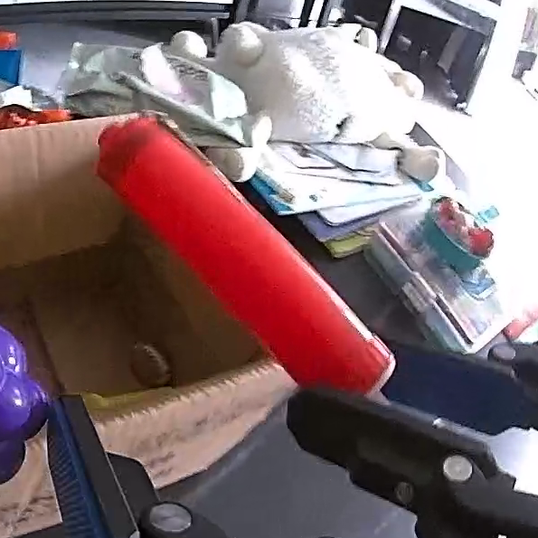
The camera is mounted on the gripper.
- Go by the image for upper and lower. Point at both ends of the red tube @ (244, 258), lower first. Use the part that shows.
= (369, 398) and (106, 128)
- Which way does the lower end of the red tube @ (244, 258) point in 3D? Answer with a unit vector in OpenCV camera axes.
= (0.71, 0.70, -0.08)
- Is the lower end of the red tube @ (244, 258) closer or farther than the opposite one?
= Closer.
